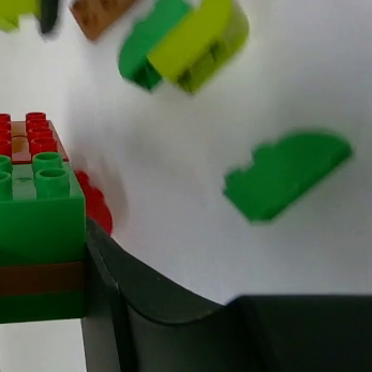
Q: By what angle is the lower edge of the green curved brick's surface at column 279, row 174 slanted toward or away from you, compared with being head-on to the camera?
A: 5 deg toward
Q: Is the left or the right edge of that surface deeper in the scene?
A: left
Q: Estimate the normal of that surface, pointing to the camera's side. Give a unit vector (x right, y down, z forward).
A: (-0.36, -0.06, -0.93)
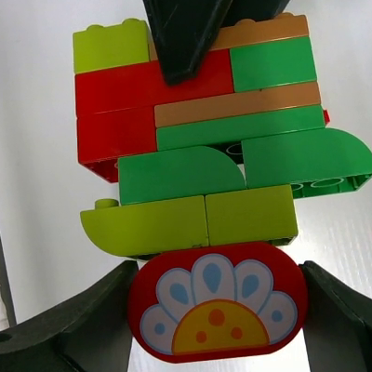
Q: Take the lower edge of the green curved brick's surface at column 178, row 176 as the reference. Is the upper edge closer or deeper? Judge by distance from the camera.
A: deeper
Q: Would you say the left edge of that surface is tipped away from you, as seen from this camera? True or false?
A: true
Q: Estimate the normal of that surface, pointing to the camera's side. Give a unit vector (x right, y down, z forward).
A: (-0.17, -0.33, -0.93)
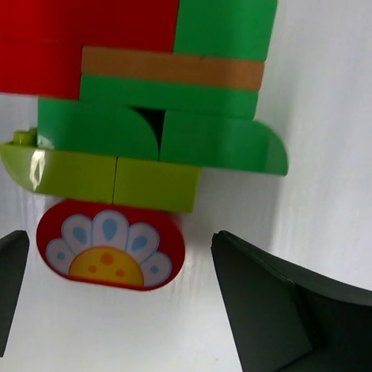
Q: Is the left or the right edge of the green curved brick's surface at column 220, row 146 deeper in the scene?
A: right
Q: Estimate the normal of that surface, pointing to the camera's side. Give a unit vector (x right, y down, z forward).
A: (0.10, 0.24, -0.97)
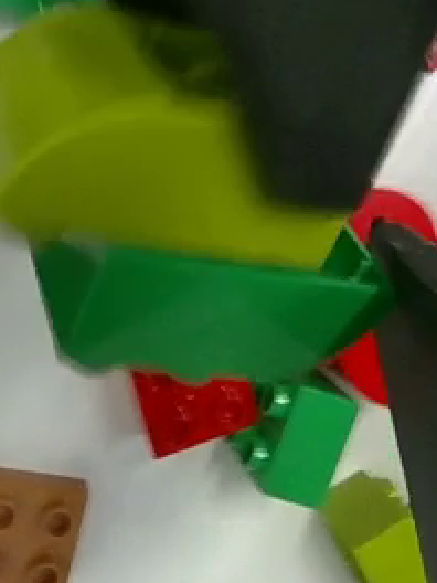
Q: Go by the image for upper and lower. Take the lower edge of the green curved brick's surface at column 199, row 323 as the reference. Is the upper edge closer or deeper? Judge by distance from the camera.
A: closer
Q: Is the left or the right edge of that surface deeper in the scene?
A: right
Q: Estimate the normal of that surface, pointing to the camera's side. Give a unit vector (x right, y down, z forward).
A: (0.20, 0.81, -0.56)
